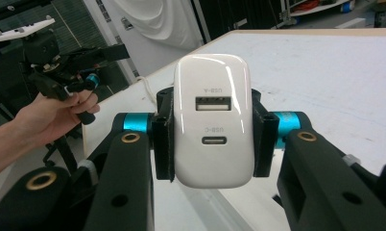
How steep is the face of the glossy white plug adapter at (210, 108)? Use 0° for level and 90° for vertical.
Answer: 52°
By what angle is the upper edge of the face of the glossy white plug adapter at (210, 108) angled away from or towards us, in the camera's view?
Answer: 9° away
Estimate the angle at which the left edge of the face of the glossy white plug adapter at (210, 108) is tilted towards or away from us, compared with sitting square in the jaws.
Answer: 3° away
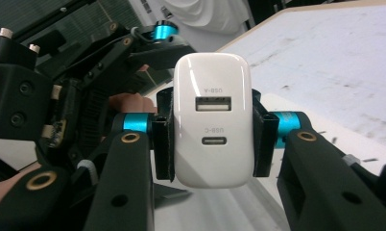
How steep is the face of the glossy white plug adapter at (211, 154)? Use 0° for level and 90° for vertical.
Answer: 59°
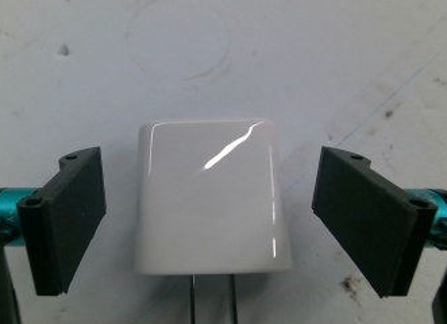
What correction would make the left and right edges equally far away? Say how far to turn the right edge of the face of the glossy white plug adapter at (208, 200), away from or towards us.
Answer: turn it 5° towards us
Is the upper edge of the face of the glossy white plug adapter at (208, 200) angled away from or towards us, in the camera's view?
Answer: away
